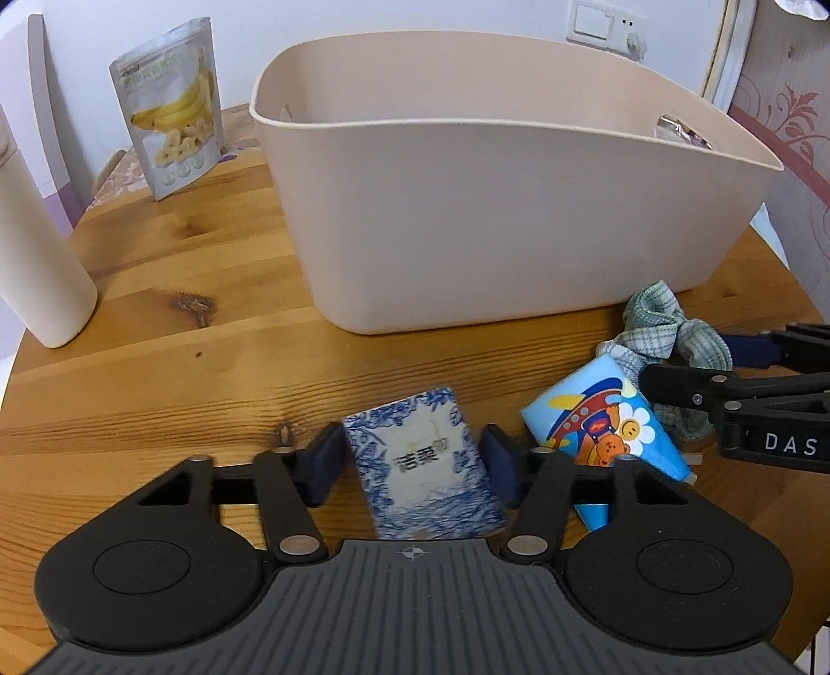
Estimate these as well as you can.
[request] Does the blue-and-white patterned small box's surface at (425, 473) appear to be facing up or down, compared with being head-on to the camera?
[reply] up
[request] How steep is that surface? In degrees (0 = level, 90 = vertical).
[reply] 8°
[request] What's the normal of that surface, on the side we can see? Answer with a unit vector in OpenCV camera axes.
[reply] (-0.02, -0.47, -0.88)
